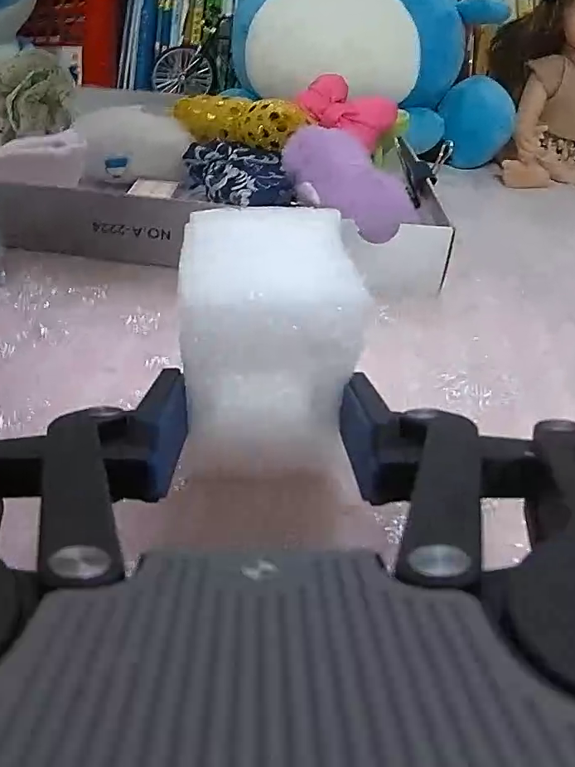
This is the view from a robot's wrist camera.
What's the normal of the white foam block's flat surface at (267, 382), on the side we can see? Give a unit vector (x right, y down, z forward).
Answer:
(0.06, 0.47, -0.88)
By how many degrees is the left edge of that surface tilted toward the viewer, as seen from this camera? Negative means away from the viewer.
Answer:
2
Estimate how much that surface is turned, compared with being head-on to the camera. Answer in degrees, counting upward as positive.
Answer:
-28
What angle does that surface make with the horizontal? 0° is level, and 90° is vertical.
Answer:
79 degrees
